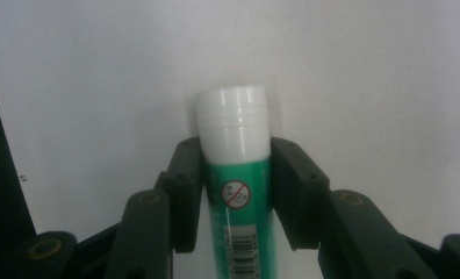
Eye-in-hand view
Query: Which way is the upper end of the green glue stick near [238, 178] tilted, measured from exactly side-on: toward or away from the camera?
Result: Toward.
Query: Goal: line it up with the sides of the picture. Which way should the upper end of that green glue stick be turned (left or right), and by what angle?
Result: Turn it right by 3°.
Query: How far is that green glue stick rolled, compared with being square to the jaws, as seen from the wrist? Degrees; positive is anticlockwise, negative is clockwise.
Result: 4
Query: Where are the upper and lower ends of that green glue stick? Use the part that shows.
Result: [232, 87] and [244, 278]
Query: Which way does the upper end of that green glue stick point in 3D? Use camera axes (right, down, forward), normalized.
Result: [-0.06, -0.99, -0.11]
